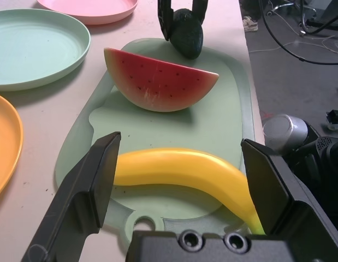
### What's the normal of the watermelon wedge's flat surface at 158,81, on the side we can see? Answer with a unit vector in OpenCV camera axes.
x=-0.06, y=0.57, z=-0.82

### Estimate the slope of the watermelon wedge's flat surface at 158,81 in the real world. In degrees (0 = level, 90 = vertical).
75°.

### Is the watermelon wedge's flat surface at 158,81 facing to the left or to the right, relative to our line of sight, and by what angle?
Left by 7°.

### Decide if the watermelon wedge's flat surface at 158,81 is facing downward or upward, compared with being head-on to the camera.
Down.

